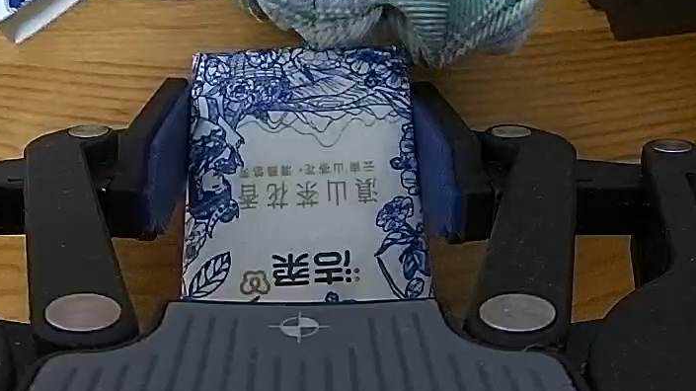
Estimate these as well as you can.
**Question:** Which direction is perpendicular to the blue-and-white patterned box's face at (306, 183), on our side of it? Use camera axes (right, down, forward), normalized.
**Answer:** x=0.04, y=-0.24, z=-0.97

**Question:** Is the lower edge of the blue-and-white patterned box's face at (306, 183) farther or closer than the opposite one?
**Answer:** Closer.

